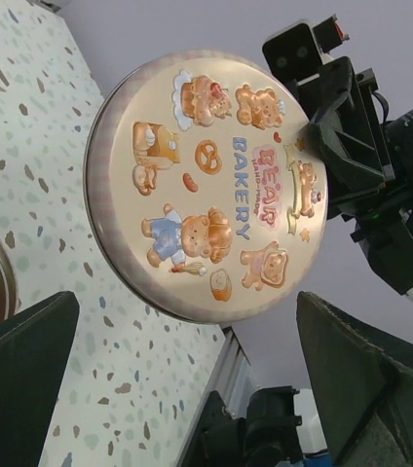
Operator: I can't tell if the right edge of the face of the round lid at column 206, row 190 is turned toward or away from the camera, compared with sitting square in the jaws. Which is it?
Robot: away
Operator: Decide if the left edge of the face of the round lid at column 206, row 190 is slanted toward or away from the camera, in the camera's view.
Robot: toward
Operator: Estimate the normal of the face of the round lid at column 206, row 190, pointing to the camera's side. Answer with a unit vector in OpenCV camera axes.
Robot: (0.52, -0.04, -0.85)
